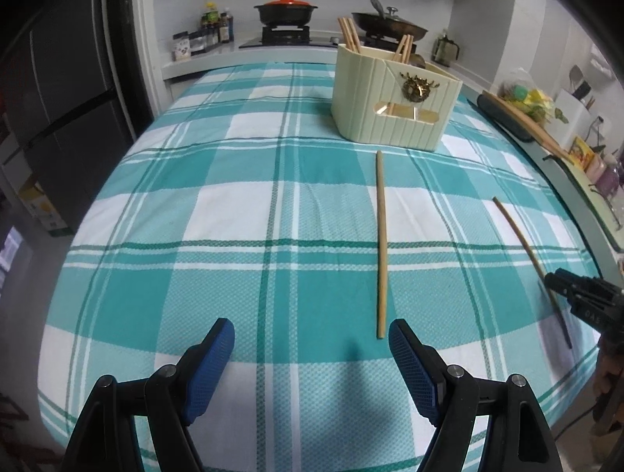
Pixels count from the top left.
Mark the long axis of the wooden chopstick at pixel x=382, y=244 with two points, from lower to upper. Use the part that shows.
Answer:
x=380, y=338 and x=377, y=150
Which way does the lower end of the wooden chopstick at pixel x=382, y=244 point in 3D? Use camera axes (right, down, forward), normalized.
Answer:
(-0.16, 0.78, -0.61)
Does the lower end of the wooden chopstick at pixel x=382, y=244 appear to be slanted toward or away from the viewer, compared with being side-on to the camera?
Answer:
Toward.
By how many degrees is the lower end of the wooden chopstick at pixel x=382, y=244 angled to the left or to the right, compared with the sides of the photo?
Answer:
1 deg right.
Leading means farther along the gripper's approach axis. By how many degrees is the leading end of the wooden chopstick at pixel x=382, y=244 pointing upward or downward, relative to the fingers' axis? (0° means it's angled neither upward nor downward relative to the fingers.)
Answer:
42 deg up.
